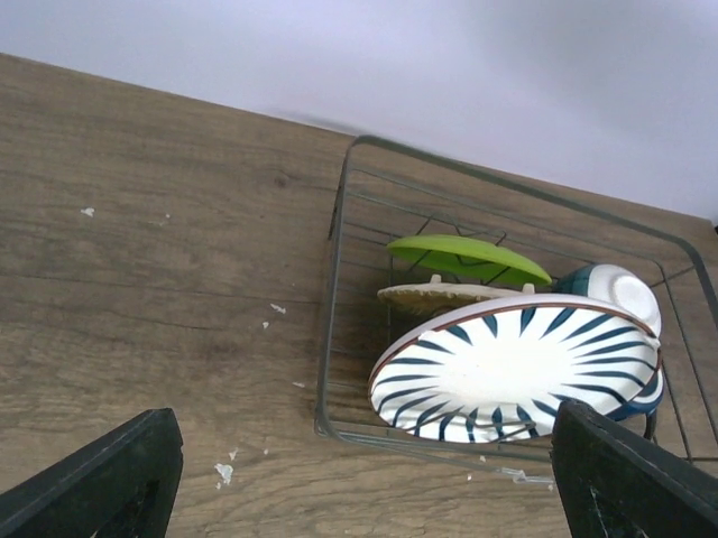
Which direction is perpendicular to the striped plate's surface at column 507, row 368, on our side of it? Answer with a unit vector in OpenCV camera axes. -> x=0.00, y=0.73, z=-0.68
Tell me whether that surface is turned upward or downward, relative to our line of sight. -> Downward.
